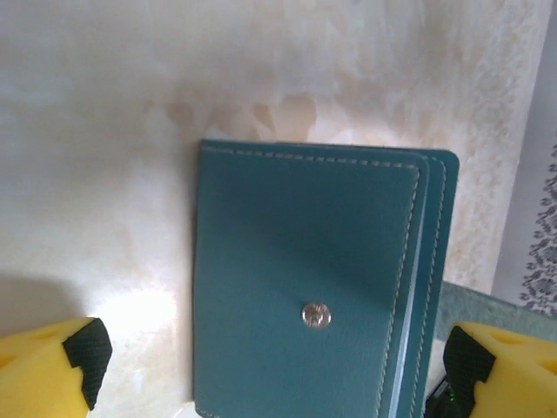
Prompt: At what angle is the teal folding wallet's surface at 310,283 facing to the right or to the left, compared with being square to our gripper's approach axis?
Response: left by 24°

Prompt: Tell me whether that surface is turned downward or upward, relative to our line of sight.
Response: down

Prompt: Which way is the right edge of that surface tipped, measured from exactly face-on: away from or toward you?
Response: toward

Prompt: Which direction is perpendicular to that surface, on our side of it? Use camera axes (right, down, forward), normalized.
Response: (-0.39, 0.16, -0.91)

